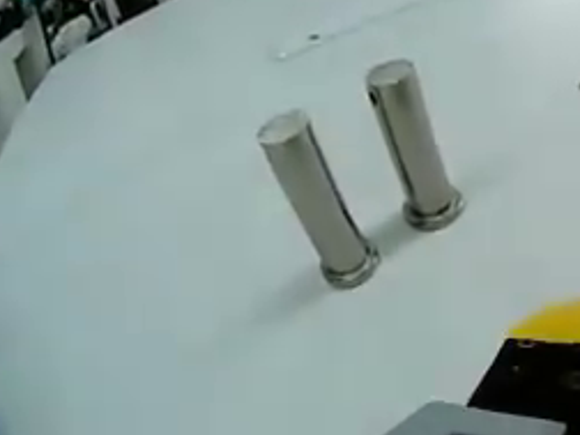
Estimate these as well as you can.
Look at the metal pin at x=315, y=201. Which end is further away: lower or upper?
the lower end
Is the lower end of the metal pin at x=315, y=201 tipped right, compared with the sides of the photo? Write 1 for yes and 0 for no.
1
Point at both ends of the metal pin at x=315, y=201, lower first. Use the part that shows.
x=361, y=283 and x=276, y=116
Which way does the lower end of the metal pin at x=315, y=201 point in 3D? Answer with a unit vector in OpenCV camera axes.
(0.42, 0.72, 0.55)
